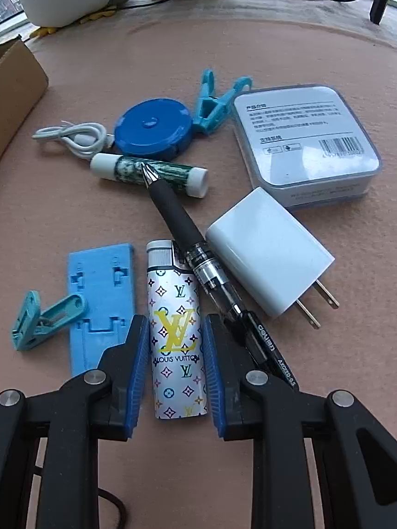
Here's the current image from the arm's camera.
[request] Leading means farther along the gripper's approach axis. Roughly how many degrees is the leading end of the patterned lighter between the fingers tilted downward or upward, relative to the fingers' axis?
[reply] Upward by 57 degrees.
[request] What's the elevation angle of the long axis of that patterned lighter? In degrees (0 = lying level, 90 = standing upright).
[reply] 3 degrees.
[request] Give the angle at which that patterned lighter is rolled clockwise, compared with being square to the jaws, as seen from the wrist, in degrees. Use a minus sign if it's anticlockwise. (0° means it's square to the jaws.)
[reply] -6
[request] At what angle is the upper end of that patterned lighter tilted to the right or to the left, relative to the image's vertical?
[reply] To the left by 5 degrees.
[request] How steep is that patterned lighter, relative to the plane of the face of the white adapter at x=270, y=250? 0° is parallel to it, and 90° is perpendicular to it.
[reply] 4 degrees.
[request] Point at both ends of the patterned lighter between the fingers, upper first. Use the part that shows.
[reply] x=167, y=239 and x=183, y=417
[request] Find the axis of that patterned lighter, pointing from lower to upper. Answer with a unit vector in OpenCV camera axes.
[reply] (-0.11, -0.96, 0.26)
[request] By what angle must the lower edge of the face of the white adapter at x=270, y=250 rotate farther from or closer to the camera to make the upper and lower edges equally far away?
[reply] Turn it farther from the camera by 21 degrees.
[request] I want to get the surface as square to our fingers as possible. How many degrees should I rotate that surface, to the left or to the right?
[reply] Turn it to the right by 16 degrees.
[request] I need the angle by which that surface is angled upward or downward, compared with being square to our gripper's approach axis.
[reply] Upward by 36 degrees.
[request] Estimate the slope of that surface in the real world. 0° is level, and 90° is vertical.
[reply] 1 degree.
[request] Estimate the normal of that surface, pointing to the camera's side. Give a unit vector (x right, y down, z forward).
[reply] (-0.15, -0.31, -0.94)
